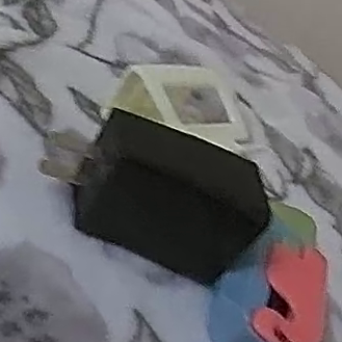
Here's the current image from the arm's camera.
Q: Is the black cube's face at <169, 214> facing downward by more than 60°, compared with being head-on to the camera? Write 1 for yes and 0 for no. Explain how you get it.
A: Normal (right, down, forward): [0.06, 0.63, -0.78]
Result: 0
